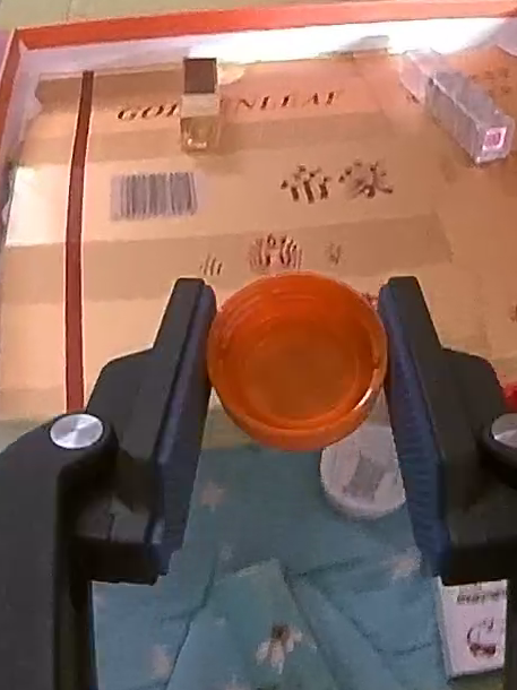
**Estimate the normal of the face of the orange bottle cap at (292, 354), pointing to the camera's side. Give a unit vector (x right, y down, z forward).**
[-0.09, -0.12, -0.99]

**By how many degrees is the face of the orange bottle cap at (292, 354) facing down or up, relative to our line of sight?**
6° up

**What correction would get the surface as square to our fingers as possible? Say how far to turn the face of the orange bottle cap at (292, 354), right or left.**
turn it 4° right

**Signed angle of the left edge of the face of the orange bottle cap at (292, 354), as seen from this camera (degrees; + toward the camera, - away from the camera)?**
-3

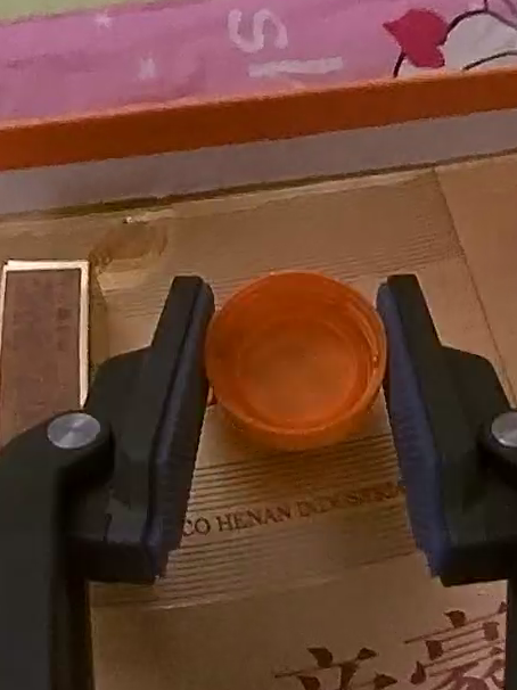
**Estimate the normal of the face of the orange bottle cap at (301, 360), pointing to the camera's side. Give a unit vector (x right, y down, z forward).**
[-0.06, 0.02, -1.00]

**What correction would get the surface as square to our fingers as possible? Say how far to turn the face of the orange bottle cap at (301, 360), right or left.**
turn it 1° right

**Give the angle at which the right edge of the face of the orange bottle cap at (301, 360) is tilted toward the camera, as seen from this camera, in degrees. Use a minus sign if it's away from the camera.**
0

